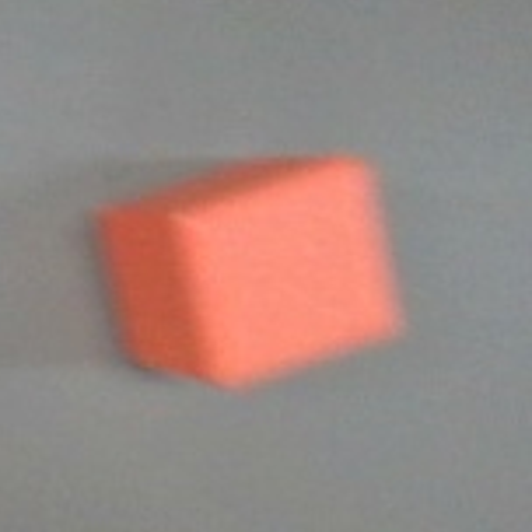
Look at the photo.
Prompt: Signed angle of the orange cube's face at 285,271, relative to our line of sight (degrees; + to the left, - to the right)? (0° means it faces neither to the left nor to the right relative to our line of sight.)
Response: -31

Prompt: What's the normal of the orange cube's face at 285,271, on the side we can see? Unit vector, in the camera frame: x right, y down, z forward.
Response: [0.51, 0.11, -0.85]

